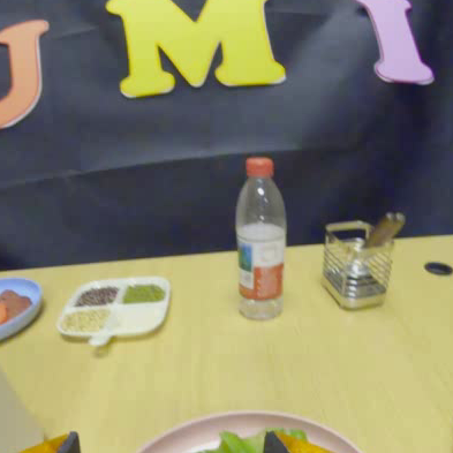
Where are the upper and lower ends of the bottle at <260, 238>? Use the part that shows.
<257, 157> and <260, 319>
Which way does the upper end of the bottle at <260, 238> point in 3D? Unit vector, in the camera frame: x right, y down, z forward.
x=-0.04, y=-0.97, z=-0.22
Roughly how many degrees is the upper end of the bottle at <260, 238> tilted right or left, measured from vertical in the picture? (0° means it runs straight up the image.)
1 degree left
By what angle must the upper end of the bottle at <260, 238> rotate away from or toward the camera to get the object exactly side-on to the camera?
turn it 16 degrees away from the camera
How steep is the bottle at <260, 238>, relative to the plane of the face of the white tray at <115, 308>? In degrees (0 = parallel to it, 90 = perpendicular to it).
82 degrees
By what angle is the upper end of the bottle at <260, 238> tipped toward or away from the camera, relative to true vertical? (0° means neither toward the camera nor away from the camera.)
7 degrees away
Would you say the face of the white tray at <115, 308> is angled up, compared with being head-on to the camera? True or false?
true
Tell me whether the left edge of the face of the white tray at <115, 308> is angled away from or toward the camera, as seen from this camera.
away
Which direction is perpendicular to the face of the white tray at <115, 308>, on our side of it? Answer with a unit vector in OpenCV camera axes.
x=-0.09, y=-0.94, z=-0.34
